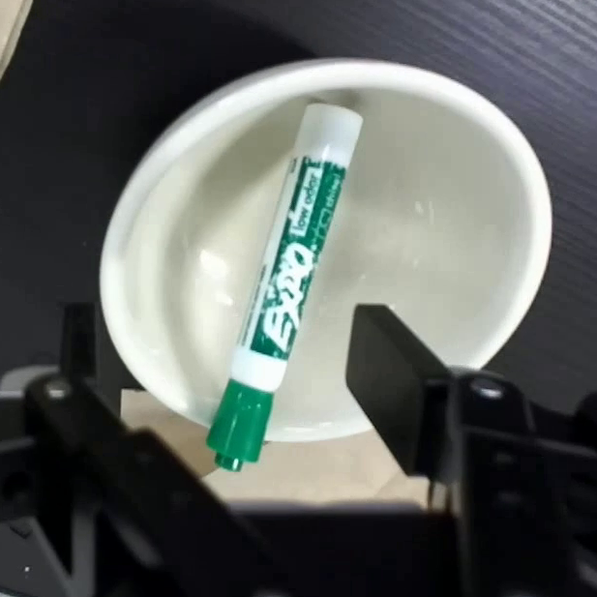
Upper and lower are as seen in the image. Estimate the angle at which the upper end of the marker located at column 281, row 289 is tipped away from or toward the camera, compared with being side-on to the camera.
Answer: Away from the camera by 1 deg.
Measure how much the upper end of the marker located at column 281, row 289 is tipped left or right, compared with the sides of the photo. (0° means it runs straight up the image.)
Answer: Right by 17 deg.
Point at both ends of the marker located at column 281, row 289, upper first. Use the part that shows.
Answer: column 337, row 106 and column 226, row 468
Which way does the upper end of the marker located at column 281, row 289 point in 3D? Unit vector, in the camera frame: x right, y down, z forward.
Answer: [0.29, -0.96, 0.02]
